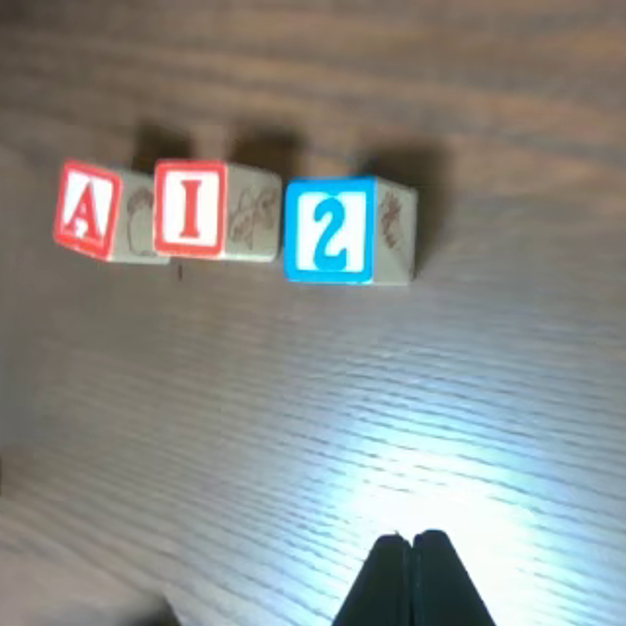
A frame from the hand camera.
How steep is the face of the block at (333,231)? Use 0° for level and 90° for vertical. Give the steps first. Normal (right, down, forward): (-0.52, 0.05, -0.85)
Up: (-0.53, 0.04, -0.85)
Result: 1°.
